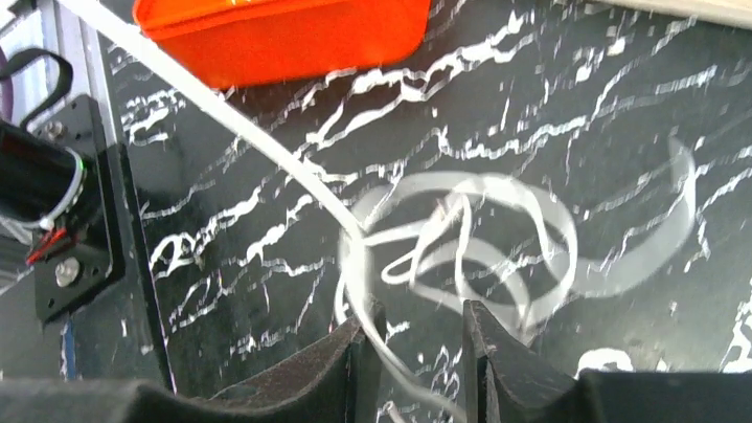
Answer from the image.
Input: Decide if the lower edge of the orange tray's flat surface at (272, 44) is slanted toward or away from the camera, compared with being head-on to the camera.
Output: away from the camera
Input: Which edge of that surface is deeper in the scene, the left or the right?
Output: the left edge
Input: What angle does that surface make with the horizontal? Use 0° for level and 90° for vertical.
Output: 89 degrees
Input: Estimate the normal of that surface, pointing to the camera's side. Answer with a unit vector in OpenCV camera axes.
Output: (-0.19, 0.90, -0.39)
